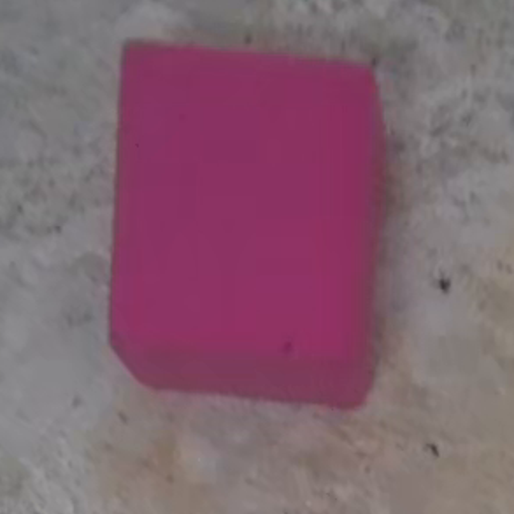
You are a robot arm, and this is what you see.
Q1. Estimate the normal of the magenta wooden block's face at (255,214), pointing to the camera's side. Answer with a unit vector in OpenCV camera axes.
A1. x=-0.20, y=-0.37, z=-0.91

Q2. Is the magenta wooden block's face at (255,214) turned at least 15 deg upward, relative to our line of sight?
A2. Yes

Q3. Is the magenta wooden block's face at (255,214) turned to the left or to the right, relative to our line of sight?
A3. Left

